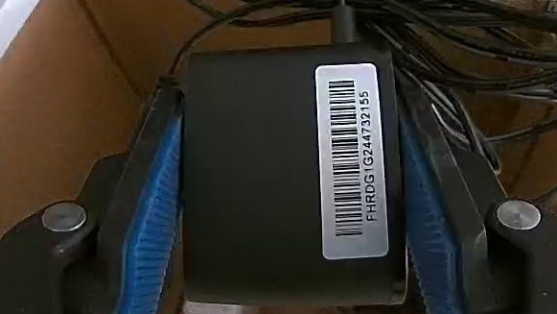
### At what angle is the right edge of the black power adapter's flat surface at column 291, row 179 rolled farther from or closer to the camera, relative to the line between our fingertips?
4 degrees closer to the camera

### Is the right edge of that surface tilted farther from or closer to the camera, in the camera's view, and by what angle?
4 degrees closer to the camera

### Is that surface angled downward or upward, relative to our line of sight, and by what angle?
7 degrees upward

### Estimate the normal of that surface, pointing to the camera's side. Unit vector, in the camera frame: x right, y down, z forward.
x=-0.09, y=-0.15, z=-0.98

